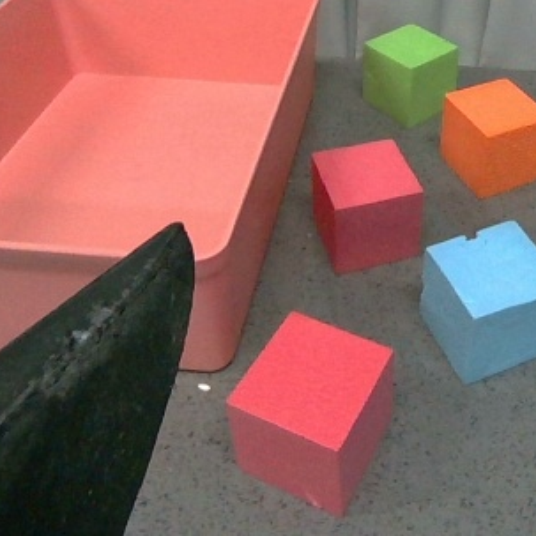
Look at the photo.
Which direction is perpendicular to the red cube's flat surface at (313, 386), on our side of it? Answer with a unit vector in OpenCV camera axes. [-0.08, -0.68, -0.73]
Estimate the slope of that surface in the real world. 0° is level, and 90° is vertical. 1 degree
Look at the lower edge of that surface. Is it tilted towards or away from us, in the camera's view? towards us
